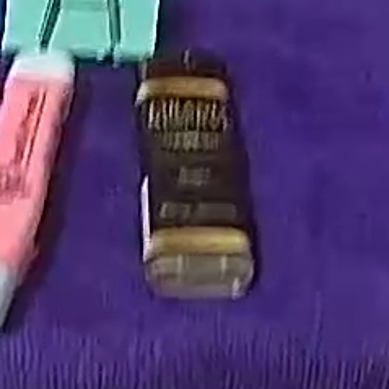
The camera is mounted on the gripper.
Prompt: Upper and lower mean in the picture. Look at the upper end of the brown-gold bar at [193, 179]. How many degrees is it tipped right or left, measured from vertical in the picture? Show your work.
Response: Ends: upper [182, 56]; lower [204, 301]
Result: 5° left

